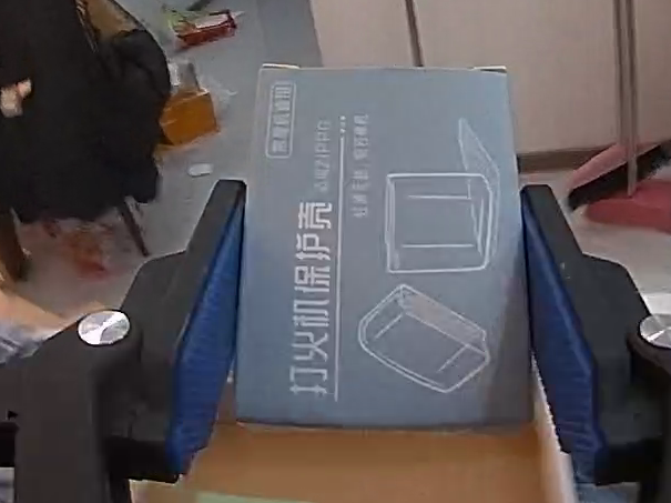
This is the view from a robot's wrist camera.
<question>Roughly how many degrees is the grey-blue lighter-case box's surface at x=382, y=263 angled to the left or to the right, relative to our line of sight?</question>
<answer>0°.</answer>
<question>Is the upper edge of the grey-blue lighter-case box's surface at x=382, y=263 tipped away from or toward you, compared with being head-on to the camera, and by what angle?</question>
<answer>12° away.</answer>
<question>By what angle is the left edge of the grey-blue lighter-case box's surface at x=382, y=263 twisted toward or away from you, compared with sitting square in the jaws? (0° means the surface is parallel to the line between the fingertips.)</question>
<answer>1° away.</answer>
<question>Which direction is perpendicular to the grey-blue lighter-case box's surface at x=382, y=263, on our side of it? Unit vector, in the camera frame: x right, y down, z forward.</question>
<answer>[-0.07, -0.23, -0.97]</answer>
